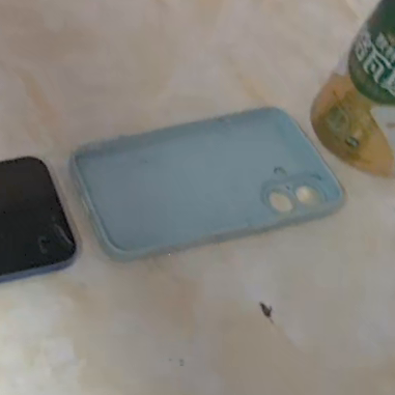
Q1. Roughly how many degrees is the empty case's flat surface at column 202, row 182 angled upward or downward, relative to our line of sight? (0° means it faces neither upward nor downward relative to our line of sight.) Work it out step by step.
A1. Normal (right, down, forward): (0.29, -0.52, -0.80)
Result: Up by 34°

